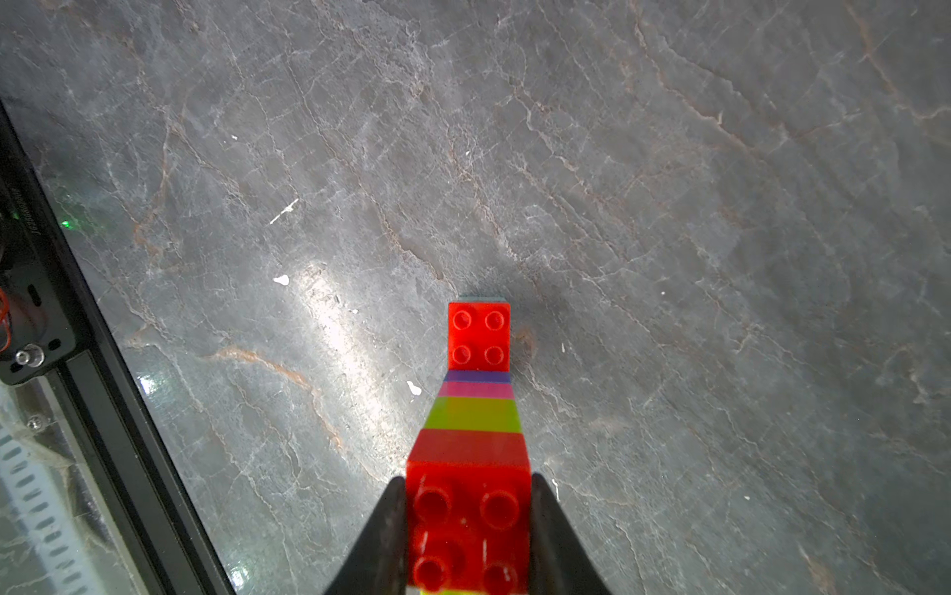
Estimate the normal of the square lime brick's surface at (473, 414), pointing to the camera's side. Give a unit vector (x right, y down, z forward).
(0.02, -1.00, -0.05)
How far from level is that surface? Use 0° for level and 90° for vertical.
90 deg.
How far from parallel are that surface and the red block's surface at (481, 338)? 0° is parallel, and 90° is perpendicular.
85 deg.
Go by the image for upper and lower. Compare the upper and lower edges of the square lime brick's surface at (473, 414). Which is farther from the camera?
Upper.
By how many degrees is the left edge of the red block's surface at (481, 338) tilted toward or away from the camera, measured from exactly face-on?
Away by 1 deg.
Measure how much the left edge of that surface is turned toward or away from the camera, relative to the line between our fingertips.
Away by 3 deg.
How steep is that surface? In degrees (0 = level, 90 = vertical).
6 deg.
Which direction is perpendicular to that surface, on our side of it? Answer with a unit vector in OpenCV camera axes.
(-0.03, -0.05, -1.00)
